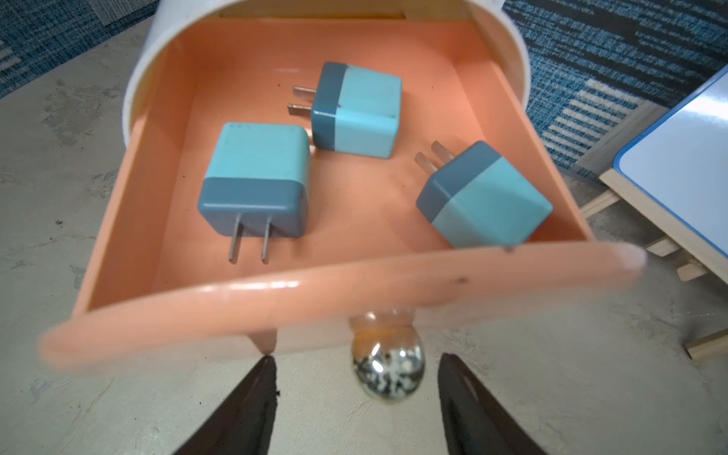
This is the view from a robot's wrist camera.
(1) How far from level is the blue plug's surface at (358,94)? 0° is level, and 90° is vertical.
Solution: 2 degrees
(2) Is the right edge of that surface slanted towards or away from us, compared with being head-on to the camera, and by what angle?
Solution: away from us by 7 degrees
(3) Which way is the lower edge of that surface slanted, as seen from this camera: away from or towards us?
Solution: towards us
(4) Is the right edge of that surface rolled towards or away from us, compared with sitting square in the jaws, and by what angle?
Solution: away from us by 4 degrees
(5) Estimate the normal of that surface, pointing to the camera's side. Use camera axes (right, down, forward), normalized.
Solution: (0.09, -0.43, -0.90)
